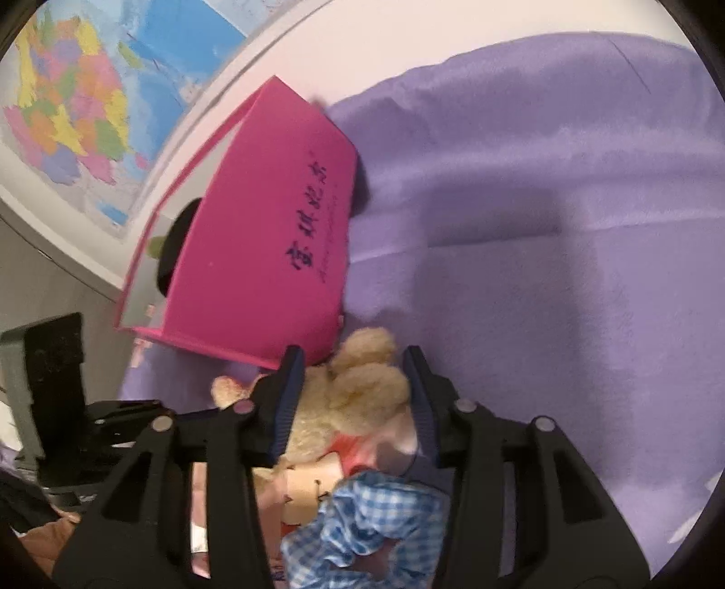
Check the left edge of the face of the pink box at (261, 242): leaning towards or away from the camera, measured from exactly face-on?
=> towards
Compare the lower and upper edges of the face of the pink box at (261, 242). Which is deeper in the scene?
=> upper
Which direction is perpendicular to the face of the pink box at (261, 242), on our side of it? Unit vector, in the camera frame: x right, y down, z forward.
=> (0.81, -0.12, -0.58)
